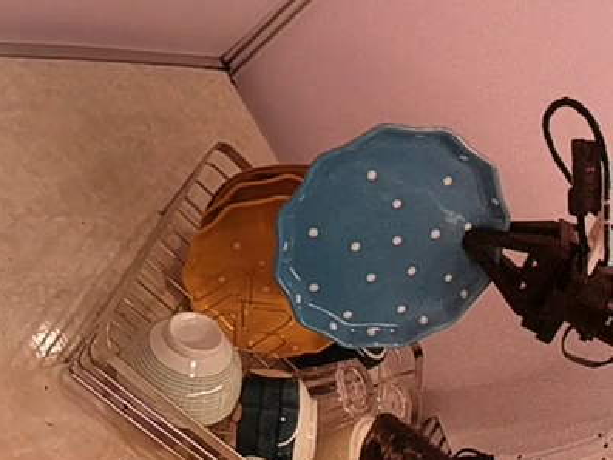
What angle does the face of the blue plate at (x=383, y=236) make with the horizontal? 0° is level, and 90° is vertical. 73 deg
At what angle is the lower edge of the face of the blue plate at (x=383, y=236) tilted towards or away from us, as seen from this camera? away by 20 deg
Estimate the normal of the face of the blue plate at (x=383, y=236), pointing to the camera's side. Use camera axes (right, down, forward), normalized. [-0.02, 0.33, -0.94]
